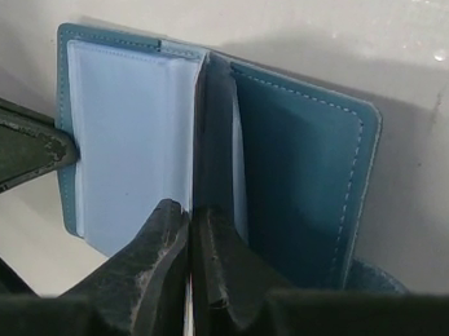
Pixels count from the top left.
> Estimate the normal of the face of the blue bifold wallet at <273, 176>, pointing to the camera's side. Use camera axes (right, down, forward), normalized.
(-0.57, 0.27, -0.78)
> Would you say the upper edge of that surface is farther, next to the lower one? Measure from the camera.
no
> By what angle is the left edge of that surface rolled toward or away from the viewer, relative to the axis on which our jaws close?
37° away from the viewer
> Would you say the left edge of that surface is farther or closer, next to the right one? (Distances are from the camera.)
farther
